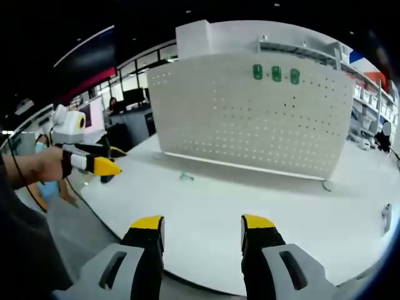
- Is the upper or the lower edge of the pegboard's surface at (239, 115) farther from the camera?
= the lower edge
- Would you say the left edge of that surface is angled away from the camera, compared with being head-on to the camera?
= yes
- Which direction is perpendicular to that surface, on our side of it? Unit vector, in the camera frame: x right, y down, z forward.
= [-0.42, 0.47, -0.78]
